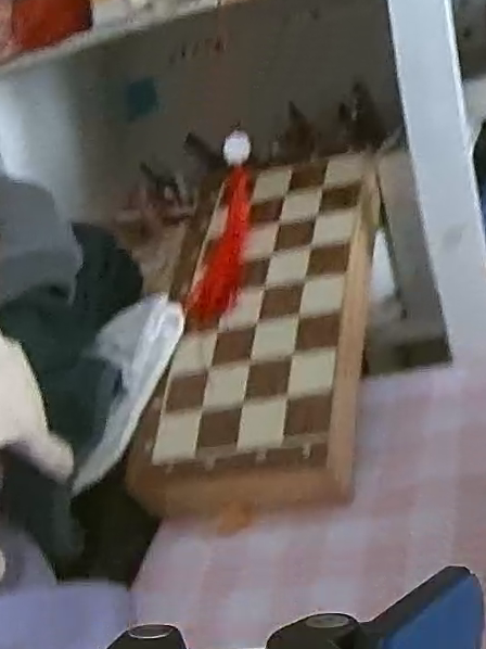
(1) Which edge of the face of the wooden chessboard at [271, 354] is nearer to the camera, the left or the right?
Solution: The right edge
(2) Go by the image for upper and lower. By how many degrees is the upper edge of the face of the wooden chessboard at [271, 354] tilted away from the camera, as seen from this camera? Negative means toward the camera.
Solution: 39
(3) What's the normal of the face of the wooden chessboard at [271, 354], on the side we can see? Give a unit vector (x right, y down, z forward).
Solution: [-0.40, -0.61, -0.68]
